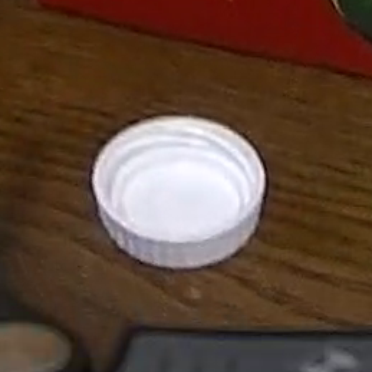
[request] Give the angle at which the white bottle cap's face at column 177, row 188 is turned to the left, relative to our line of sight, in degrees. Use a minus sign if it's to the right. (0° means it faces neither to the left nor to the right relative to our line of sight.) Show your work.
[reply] Normal (right, down, forward): [-0.05, -0.57, -0.82]
Result: 4
